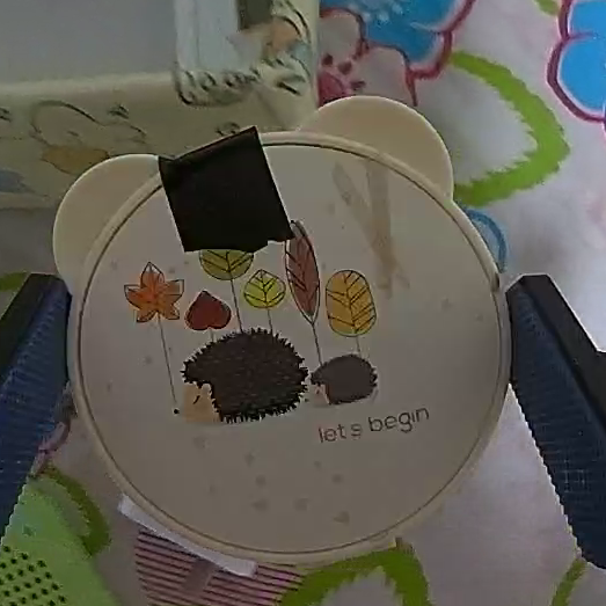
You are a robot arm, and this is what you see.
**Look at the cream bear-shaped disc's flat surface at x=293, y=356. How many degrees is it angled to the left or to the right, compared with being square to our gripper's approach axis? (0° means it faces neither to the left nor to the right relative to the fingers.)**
left by 1°

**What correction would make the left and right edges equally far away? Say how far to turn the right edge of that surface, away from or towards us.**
0°

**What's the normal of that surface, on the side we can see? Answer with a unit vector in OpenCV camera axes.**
(0.01, 0.04, -1.00)

